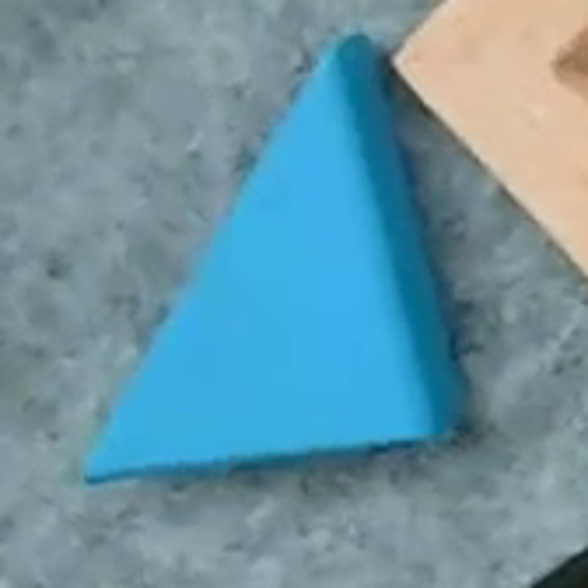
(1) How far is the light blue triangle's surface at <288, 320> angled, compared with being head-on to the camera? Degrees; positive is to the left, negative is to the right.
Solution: 28
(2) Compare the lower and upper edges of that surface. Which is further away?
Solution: the lower edge
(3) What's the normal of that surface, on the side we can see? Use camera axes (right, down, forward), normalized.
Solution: [-0.45, 0.24, -0.86]
